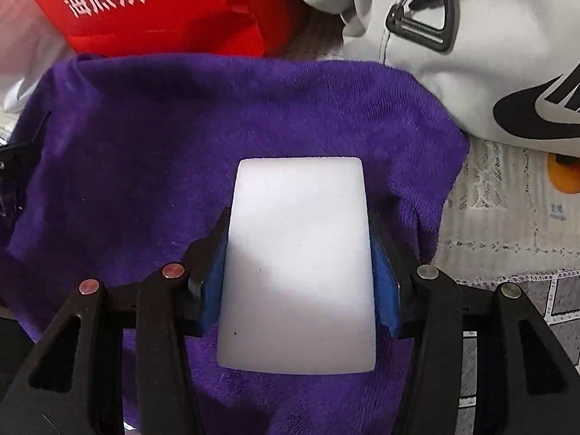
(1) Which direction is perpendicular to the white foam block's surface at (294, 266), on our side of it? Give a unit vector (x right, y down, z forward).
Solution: [-0.04, -0.41, -0.91]
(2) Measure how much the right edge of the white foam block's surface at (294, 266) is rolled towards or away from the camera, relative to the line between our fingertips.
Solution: towards by 1 deg
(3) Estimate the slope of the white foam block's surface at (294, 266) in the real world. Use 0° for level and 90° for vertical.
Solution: 11 deg
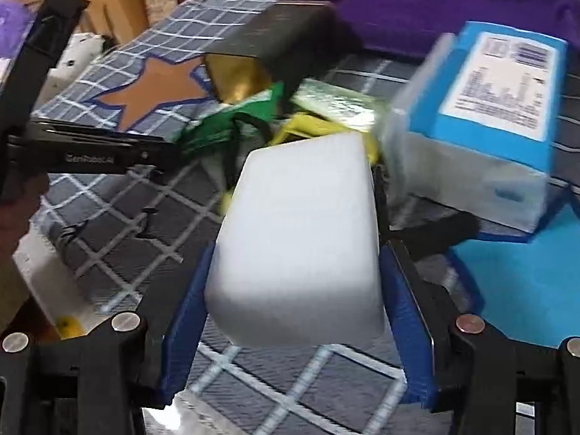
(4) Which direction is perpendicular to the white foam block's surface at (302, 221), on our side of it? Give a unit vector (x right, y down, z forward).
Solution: [-0.23, -0.70, -0.67]
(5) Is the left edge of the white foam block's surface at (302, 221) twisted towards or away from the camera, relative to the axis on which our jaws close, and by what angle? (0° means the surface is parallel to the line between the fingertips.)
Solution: away by 13 deg
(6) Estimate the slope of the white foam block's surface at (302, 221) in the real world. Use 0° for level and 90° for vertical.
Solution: 8 deg
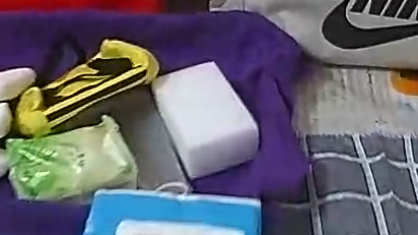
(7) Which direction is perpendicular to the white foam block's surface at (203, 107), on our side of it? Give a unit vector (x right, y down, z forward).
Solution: [-0.13, -0.73, -0.67]
